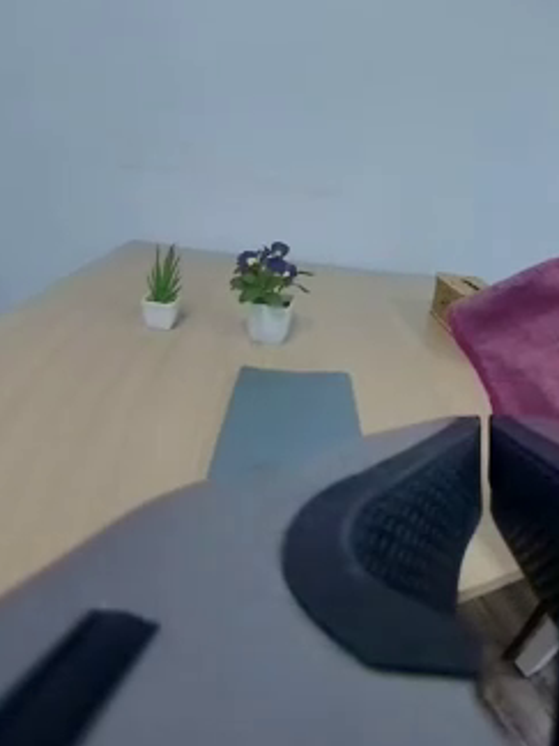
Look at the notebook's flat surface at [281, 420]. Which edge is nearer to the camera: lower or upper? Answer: The lower edge
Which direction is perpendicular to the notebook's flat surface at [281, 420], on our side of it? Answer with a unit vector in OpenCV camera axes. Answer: x=0.04, y=-0.85, z=-0.52
